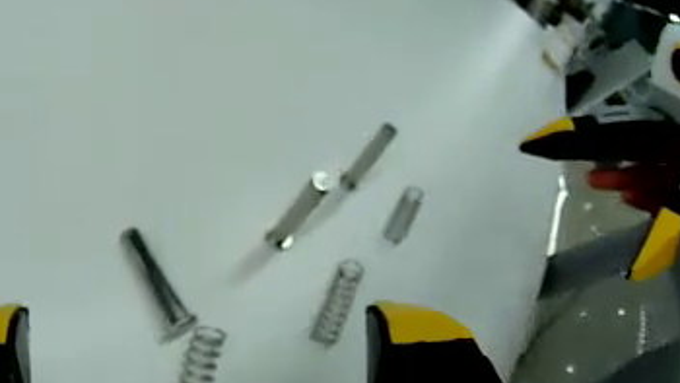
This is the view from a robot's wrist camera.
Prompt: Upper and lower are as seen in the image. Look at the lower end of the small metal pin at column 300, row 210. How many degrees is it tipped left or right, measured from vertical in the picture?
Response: 38° left

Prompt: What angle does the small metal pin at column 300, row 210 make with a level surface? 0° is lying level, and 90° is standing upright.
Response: 89°

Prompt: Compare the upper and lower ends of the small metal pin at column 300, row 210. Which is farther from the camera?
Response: lower

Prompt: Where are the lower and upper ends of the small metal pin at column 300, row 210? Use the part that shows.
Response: column 272, row 246 and column 327, row 174

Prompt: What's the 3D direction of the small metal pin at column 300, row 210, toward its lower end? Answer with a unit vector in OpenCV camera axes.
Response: x=-0.48, y=0.59, z=0.65

